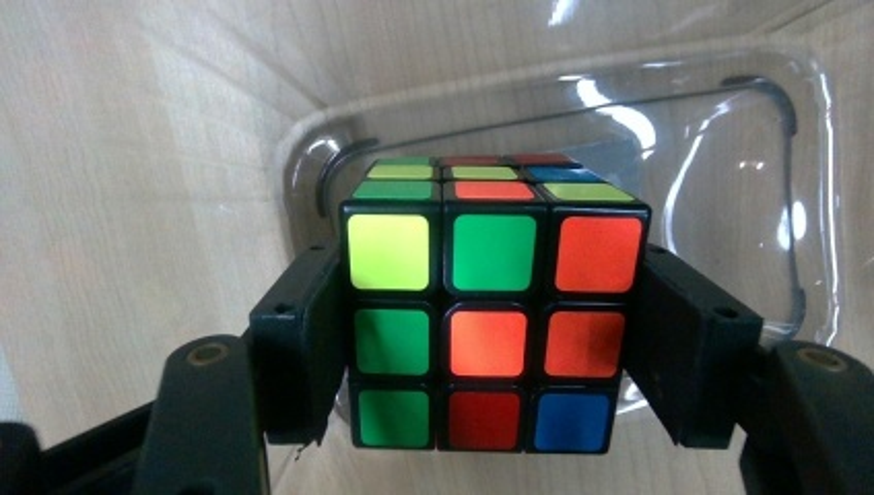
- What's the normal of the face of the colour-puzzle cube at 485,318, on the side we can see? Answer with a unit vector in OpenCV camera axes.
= x=-0.01, y=0.24, z=-0.97
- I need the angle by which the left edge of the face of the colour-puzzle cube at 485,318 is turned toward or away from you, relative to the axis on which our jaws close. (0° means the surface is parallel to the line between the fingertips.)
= 1° away
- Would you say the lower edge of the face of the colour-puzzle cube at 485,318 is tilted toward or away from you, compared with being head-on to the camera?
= away
